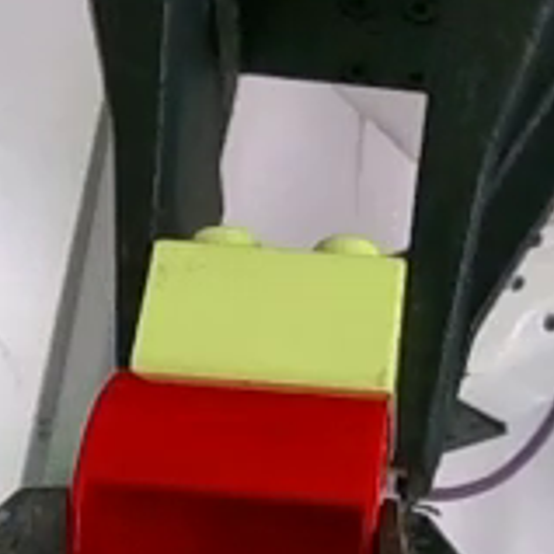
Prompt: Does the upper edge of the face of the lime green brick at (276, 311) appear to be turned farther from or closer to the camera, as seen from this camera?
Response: Farther

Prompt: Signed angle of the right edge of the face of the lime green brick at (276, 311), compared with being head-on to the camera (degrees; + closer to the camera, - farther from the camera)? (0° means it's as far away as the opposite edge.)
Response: 3

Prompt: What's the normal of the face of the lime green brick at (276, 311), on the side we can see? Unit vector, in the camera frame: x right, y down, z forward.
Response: x=-0.04, y=-0.61, z=-0.79

